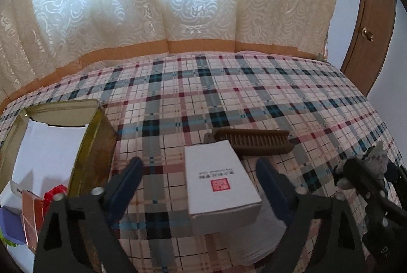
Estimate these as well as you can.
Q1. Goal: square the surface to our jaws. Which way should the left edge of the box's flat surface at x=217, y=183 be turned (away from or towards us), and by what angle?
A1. turn it towards us by 4 deg

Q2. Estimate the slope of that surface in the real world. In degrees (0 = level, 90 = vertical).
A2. 28 deg

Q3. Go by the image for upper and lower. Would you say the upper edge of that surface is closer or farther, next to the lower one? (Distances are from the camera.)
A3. farther

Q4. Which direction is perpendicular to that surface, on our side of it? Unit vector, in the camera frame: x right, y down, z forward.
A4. x=-0.05, y=-0.89, z=-0.45

